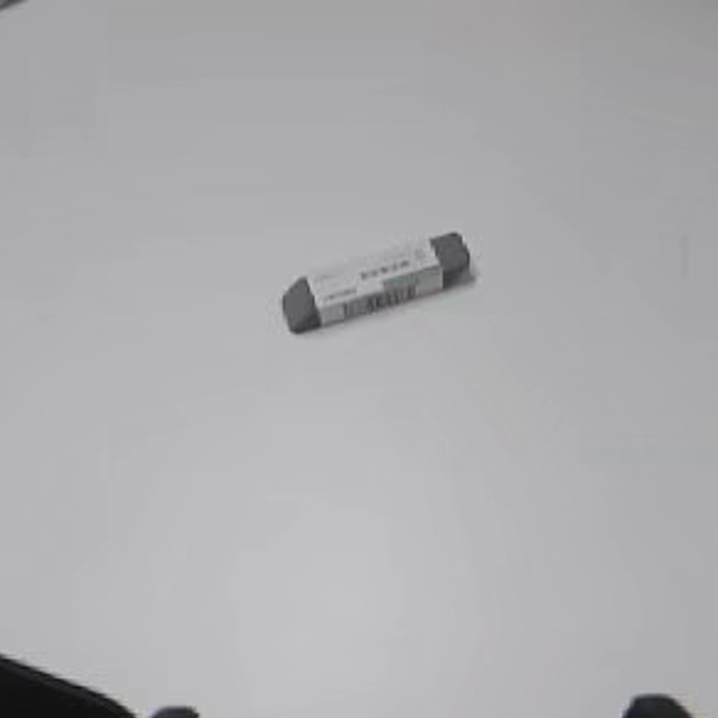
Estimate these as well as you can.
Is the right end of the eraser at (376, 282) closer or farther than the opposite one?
Farther.
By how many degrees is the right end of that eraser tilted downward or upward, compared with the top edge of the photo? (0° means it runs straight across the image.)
Up by 17 degrees.
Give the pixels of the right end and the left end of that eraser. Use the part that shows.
(468, 253) and (283, 311)
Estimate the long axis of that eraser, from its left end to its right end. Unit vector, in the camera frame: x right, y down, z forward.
[0.95, -0.30, 0.12]
